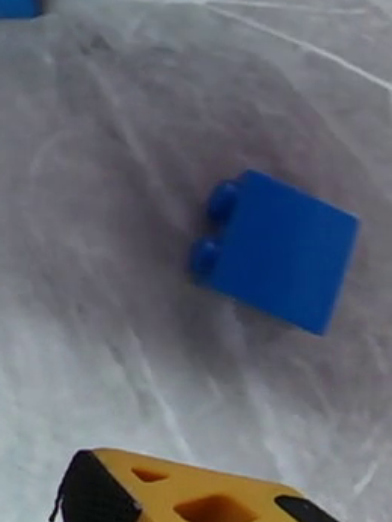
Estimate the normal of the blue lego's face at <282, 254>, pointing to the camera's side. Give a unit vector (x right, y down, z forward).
x=0.13, y=-0.01, z=-0.99
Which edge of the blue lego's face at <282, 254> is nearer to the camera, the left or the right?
left
